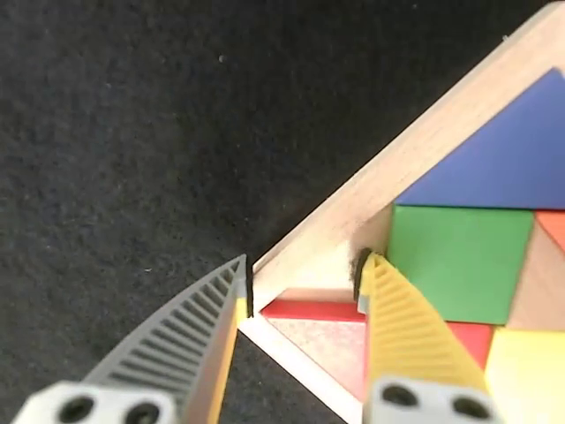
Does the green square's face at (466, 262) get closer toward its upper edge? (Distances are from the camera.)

yes

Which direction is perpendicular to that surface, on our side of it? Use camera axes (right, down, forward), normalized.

[-0.05, 0.36, -0.93]

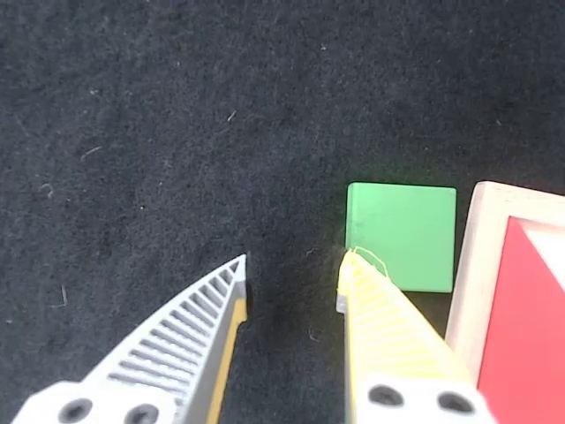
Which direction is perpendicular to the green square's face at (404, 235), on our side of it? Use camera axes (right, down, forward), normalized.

[0.03, -0.03, -1.00]

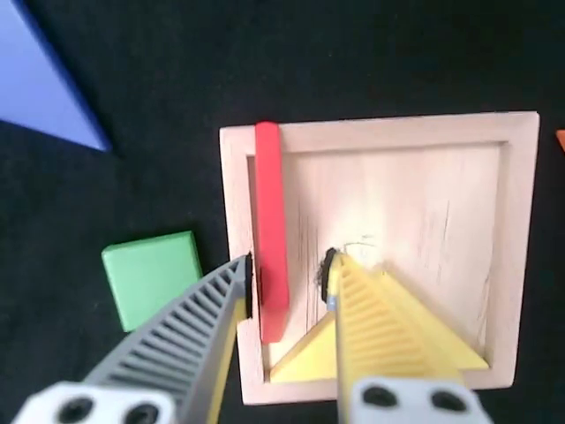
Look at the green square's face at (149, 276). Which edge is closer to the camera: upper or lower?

the upper edge

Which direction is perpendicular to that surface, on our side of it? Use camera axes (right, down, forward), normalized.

[0.05, 0.19, -0.98]

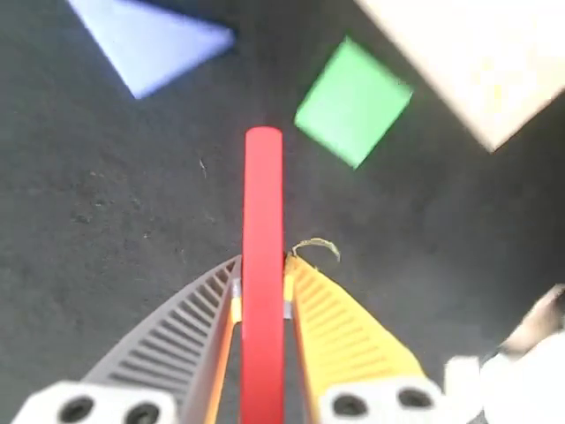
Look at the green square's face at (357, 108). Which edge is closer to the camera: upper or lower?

the upper edge

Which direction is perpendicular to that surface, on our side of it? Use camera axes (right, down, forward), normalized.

[0.02, 0.46, -0.89]

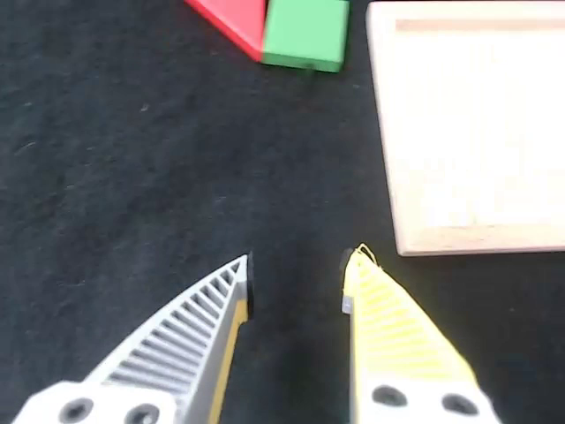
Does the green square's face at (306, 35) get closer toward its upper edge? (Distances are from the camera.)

no

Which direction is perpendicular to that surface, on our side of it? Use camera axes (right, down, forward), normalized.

[0.08, -0.27, -0.96]

